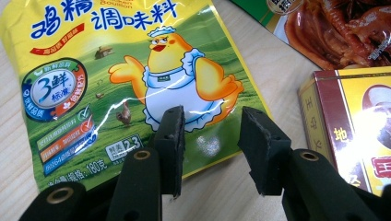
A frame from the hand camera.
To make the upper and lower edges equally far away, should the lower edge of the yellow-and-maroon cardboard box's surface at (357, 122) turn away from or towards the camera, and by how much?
turn it 17° away from the camera

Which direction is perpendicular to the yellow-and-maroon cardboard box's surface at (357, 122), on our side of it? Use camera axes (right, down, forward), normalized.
(-0.11, -0.30, -0.95)

